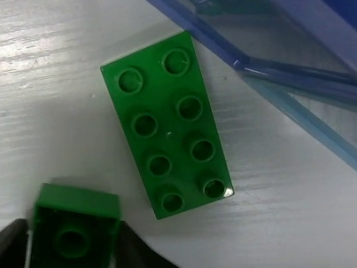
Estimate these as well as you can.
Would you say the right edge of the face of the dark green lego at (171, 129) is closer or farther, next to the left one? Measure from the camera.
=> Farther
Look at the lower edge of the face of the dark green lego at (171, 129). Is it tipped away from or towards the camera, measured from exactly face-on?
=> Away
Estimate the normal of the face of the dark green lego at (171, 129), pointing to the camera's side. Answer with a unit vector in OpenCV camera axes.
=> x=0.21, y=0.22, z=-0.95
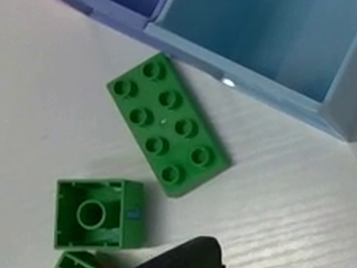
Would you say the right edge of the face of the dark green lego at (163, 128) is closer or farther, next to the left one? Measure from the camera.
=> Closer
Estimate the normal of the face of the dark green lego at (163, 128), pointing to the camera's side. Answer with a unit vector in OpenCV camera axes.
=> x=-0.37, y=-0.15, z=-0.92
